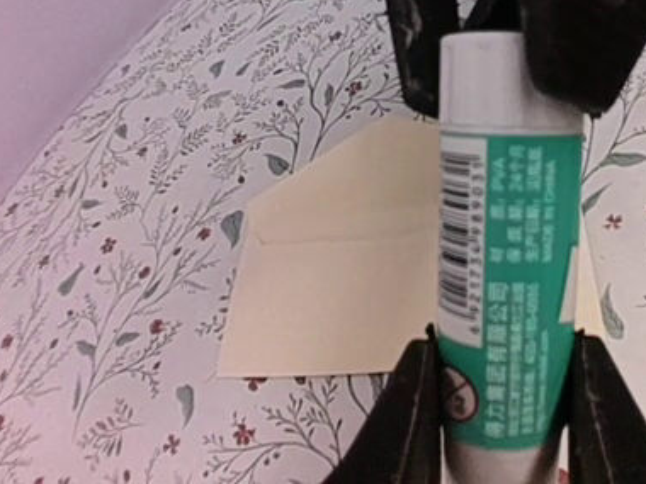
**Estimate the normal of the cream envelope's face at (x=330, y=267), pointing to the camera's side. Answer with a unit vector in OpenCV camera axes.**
(-0.42, -0.57, -0.71)

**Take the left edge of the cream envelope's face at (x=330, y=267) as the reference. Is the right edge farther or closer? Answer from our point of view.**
Closer

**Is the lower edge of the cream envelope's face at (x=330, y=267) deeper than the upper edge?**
No

